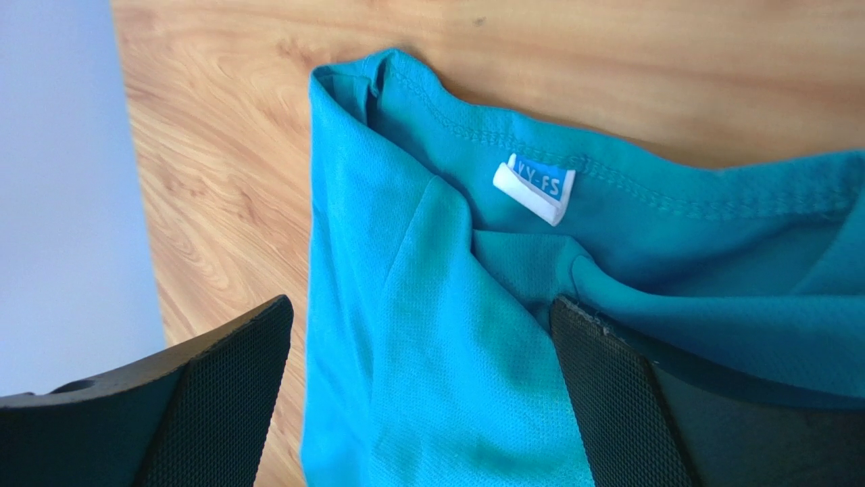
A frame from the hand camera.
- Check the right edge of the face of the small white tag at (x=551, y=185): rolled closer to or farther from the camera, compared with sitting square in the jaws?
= Closer
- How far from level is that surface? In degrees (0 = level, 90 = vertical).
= 15 deg
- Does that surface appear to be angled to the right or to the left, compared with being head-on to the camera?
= Left
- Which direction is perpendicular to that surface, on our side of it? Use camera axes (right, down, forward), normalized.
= x=-0.62, y=0.00, z=-0.78
